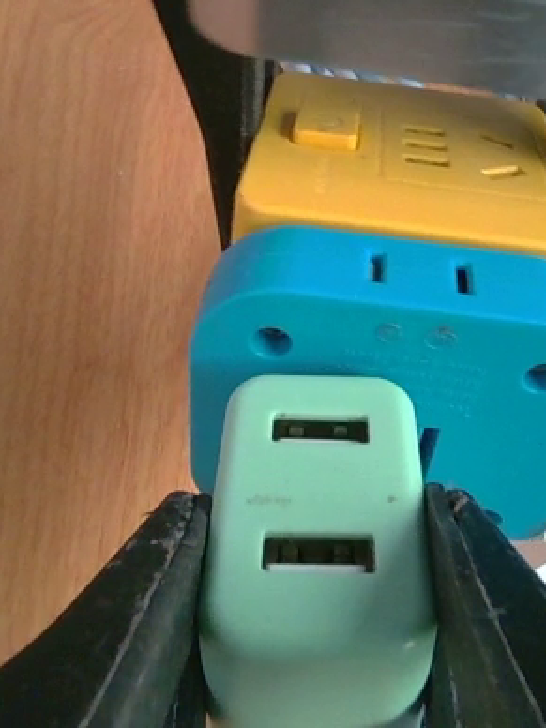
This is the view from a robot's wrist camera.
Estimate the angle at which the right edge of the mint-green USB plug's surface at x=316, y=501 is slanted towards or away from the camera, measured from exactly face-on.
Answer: Away from the camera by 3 deg
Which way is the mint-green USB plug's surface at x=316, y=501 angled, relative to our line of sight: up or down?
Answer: Up
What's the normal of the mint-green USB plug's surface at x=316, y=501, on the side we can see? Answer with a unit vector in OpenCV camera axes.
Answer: (0.00, -0.68, -0.73)
